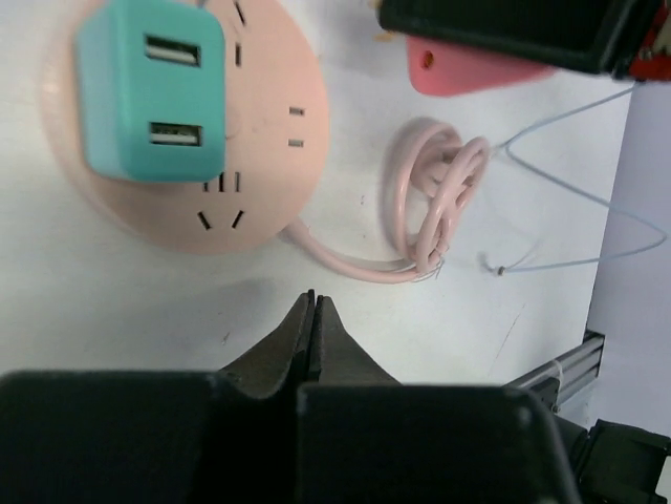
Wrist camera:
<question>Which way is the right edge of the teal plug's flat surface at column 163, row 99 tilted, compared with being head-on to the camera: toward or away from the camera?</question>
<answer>Away.</answer>
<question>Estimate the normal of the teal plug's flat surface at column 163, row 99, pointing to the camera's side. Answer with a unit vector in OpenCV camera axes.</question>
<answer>[0.63, 0.21, -0.74]</answer>
